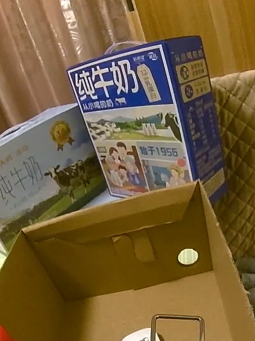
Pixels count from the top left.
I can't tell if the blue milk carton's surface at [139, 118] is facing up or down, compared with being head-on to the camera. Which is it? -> Down
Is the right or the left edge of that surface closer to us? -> Right
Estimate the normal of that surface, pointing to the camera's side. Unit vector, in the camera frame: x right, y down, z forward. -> (-0.65, 0.45, -0.61)
